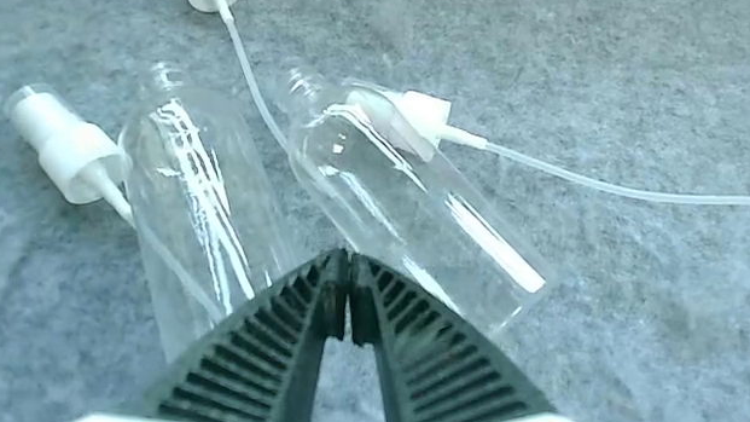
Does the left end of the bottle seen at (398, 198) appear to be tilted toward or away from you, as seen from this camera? Away
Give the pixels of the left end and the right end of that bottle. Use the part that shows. (274, 90) and (526, 311)
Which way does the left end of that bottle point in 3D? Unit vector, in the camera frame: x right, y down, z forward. x=-0.73, y=-0.65, z=0.19
